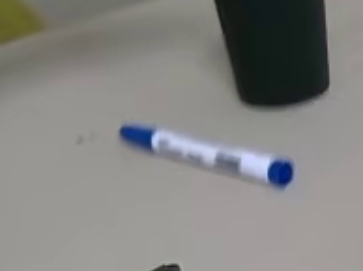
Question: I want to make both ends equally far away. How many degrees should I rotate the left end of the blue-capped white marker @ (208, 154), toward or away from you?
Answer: turn it 45° toward me

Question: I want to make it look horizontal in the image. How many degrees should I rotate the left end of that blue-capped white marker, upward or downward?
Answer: turn it 15° down

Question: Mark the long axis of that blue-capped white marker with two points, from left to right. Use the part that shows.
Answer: (120, 131) and (293, 176)

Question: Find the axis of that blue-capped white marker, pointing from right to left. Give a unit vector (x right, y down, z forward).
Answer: [-0.67, -0.16, 0.73]

